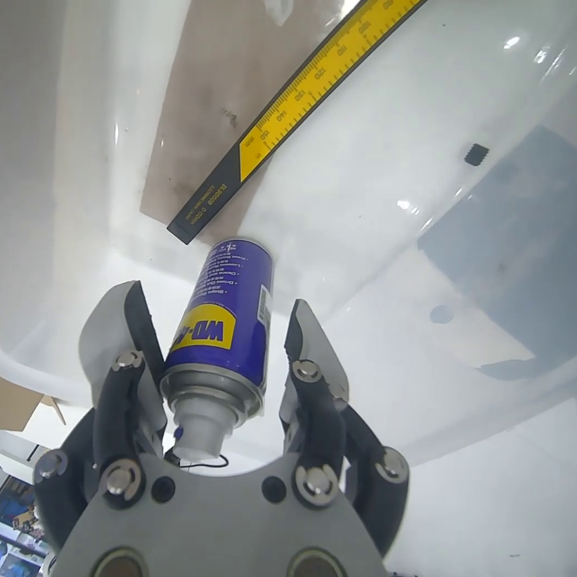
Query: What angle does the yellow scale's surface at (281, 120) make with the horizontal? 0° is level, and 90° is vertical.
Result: 5 degrees.
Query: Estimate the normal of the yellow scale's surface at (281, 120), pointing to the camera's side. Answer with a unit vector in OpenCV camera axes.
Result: (-0.05, 0.56, -0.83)
